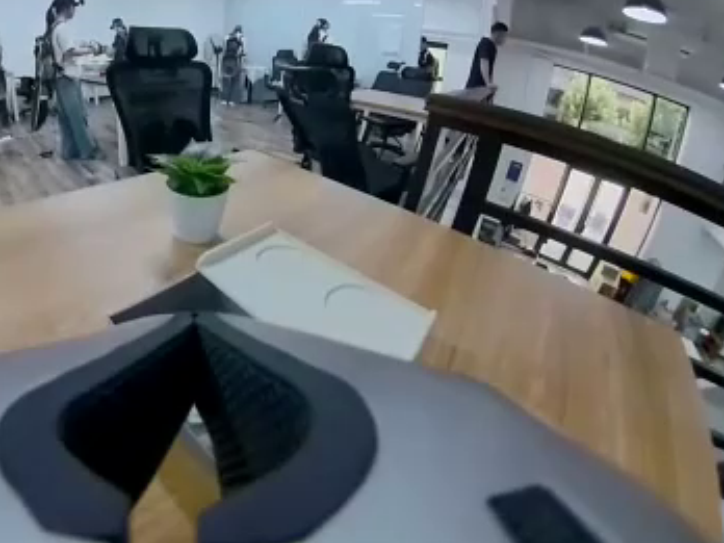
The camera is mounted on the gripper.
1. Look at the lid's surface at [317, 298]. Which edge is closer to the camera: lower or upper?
The lower edge
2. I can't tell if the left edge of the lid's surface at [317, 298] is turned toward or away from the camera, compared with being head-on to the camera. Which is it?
Toward the camera
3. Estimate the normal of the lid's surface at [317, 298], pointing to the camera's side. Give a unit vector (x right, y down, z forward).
[0.29, -0.76, -0.59]
